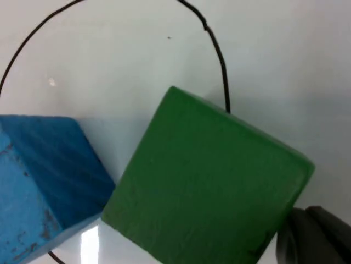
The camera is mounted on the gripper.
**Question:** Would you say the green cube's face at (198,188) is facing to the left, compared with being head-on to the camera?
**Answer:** yes

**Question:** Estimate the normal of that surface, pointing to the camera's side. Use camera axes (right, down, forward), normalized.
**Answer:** x=-0.22, y=-0.10, z=-0.97

